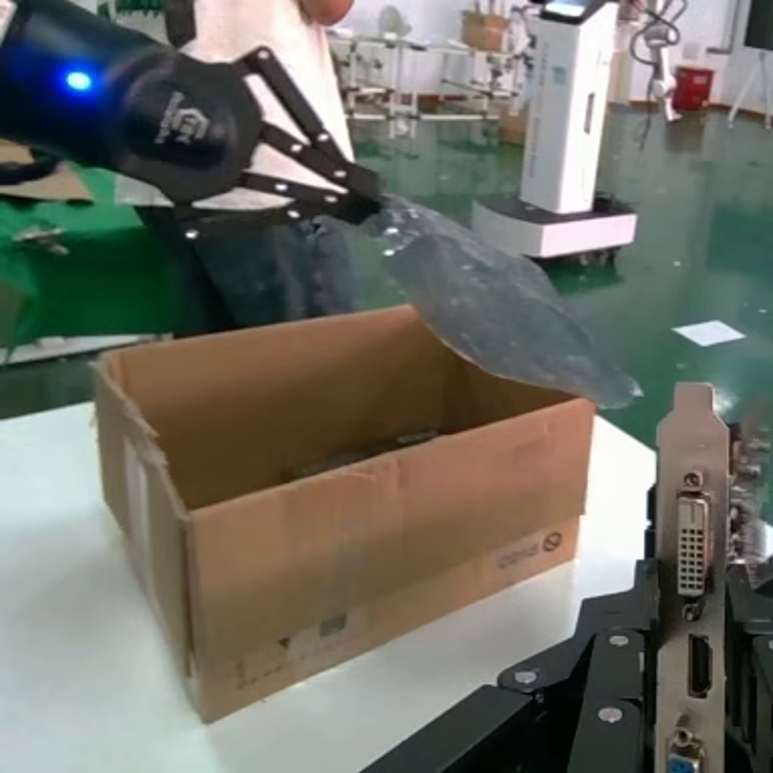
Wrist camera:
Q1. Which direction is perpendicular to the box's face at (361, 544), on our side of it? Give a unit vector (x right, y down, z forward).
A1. (0.44, 0.43, -0.79)

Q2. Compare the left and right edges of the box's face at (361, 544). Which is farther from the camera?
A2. The right edge

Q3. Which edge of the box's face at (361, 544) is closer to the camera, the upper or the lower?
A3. The upper edge

